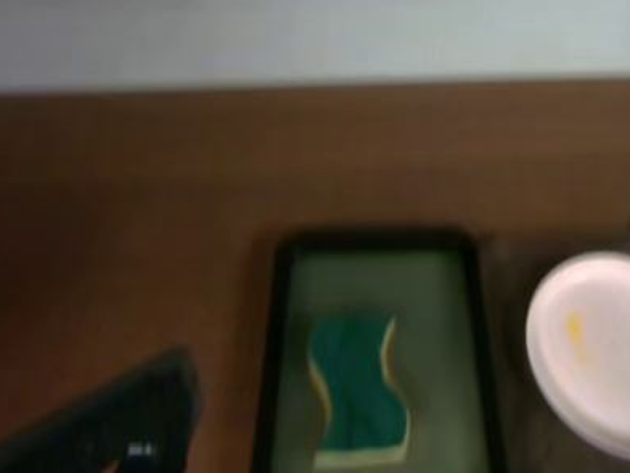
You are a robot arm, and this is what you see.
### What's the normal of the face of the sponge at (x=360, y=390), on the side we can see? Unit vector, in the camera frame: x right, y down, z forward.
x=-0.09, y=-0.56, z=-0.83

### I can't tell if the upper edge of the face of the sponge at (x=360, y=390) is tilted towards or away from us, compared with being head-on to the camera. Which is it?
away

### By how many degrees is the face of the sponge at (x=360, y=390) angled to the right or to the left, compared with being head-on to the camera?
2° left

